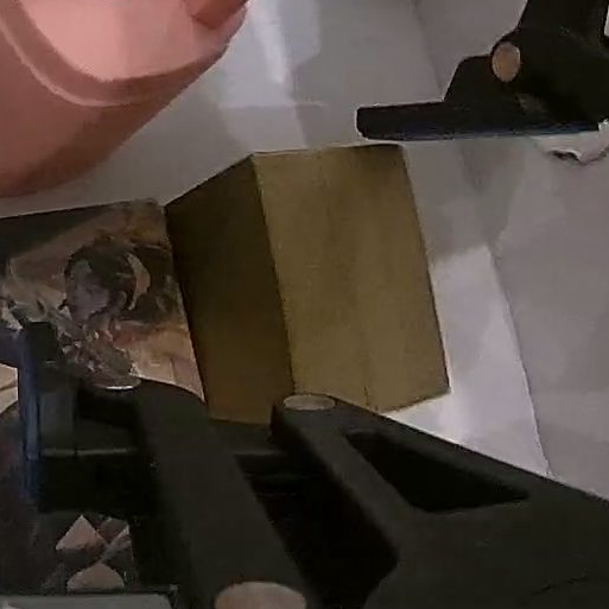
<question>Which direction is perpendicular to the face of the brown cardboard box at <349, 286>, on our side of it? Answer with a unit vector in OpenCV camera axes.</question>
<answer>[0.57, -0.13, -0.81]</answer>
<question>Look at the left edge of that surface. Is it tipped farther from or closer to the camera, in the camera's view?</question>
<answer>Closer</answer>
